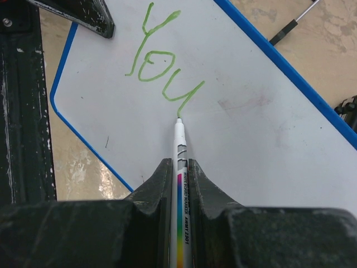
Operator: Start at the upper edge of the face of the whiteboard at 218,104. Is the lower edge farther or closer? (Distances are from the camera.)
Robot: Farther.
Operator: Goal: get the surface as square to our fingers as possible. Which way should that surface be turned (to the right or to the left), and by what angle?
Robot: Turn it 27° to the right.
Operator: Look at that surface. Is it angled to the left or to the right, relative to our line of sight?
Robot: To the left.
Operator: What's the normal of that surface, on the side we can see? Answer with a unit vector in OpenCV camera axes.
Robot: x=-0.44, y=0.39, z=-0.81
